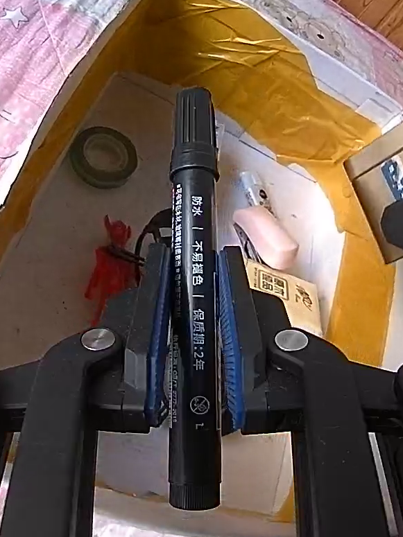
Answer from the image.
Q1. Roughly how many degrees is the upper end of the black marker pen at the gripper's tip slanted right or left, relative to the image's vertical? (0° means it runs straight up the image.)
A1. 1 deg left

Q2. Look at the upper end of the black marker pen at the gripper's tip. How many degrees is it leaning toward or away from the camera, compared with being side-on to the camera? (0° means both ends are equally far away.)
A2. 14 deg away from the camera

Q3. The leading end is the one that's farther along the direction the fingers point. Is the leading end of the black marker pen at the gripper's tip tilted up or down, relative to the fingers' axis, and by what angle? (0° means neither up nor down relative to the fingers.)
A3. 43 deg up

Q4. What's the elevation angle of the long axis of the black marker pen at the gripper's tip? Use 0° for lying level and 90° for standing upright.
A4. 5 deg

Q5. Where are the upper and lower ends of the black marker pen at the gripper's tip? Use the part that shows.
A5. <192, 87> and <197, 509>

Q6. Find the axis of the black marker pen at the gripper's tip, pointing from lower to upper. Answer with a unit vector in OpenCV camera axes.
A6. (-0.02, -0.96, 0.26)

